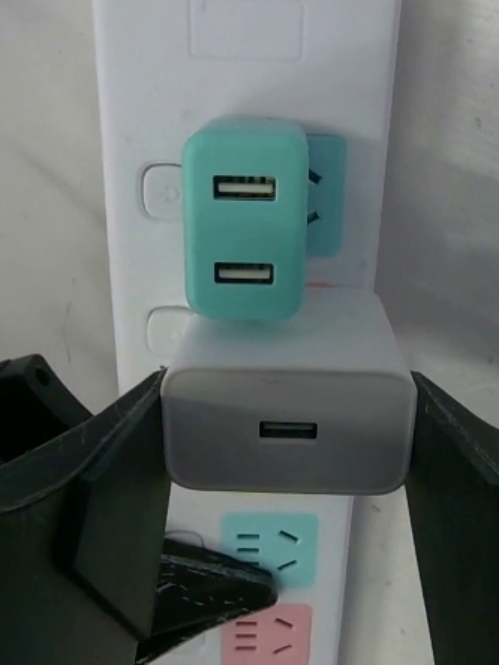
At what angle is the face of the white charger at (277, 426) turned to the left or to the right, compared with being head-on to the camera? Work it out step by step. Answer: Normal (right, down, forward): x=-0.09, y=0.29, z=-0.95
Result: 3° left
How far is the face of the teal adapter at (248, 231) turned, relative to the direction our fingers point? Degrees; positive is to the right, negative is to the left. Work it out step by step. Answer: Normal (right, down, forward): x=-0.06, y=0.33, z=-0.94
Fingers: x=0.05, y=-0.79, z=0.61
Result: 1
